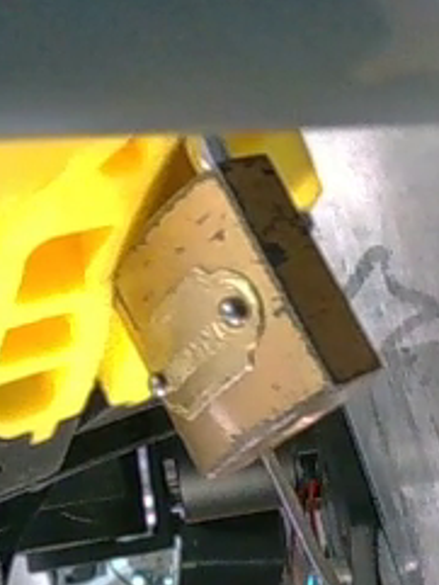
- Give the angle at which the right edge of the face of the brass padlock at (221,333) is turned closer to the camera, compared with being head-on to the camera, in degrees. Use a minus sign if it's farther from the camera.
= 45
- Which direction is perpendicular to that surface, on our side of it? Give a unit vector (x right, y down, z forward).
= (-0.69, 0.22, -0.69)
